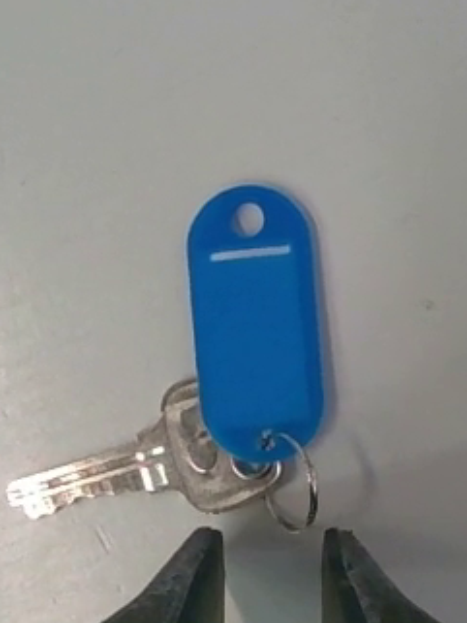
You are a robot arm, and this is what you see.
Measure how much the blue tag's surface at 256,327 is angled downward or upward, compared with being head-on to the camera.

up by 5 deg

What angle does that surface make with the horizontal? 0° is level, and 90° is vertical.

2 deg

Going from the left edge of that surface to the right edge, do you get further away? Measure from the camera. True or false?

false

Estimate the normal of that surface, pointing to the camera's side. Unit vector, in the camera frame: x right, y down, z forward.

x=-0.17, y=-0.11, z=-0.98

